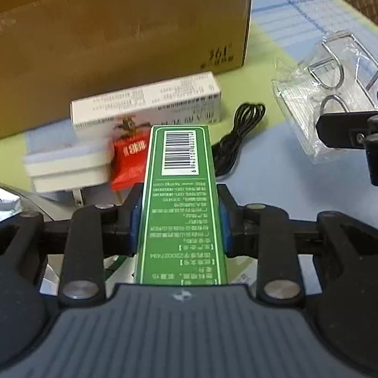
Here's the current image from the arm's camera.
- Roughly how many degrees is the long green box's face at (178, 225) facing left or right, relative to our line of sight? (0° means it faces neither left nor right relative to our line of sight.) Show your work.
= Normal (right, down, forward): x=-0.01, y=-0.74, z=-0.68
Result: 2 deg left
